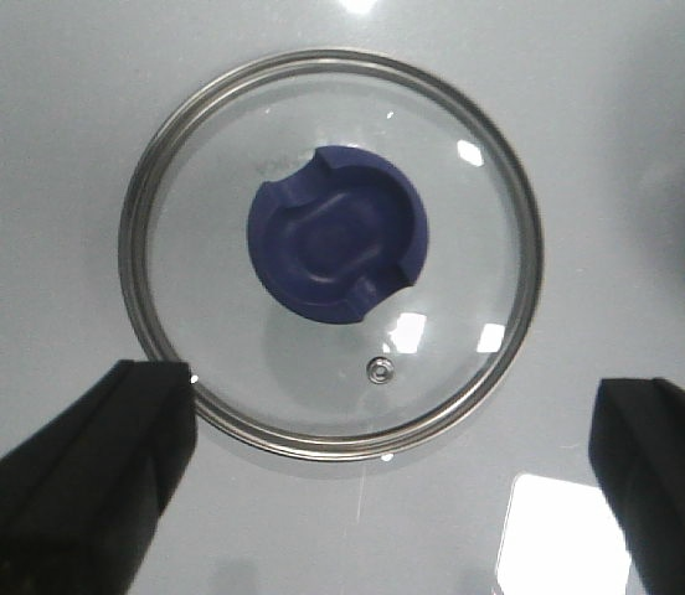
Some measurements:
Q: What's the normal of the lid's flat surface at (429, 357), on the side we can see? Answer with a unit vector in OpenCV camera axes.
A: [-0.01, -0.05, -1.00]
